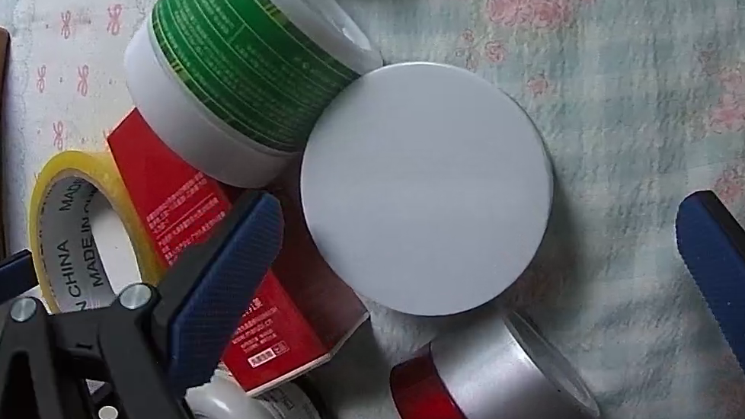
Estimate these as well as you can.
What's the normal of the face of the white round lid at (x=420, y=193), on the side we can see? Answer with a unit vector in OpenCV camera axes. x=-0.33, y=0.16, z=-0.93
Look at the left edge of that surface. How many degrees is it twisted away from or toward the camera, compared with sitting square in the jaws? 7° away
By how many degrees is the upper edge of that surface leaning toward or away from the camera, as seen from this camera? 8° toward
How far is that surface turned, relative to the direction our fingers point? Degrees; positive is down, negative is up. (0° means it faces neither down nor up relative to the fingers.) -23
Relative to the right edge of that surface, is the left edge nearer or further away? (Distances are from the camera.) Further away
